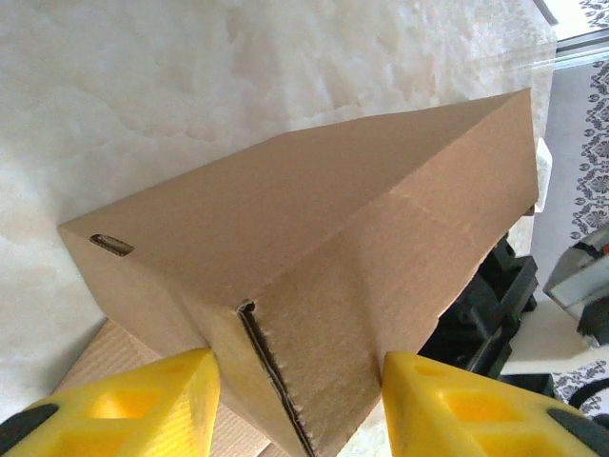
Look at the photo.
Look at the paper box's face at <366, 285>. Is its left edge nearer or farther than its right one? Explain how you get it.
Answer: Normal (right, down, forward): [0.65, 0.02, -0.76]
Result: Nearer
